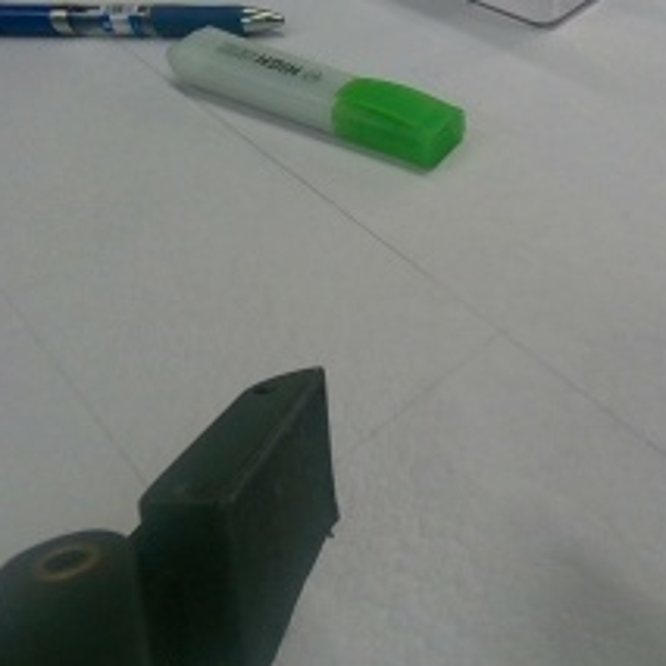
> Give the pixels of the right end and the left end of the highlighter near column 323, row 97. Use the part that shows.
column 460, row 143 and column 168, row 44
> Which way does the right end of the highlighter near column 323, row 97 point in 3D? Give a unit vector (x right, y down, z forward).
[0.77, 0.37, -0.52]
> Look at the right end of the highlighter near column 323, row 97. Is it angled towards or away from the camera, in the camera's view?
Towards.
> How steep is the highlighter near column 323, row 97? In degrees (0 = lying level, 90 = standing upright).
0°.
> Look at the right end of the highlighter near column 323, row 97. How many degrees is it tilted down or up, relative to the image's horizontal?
Down by 19°.
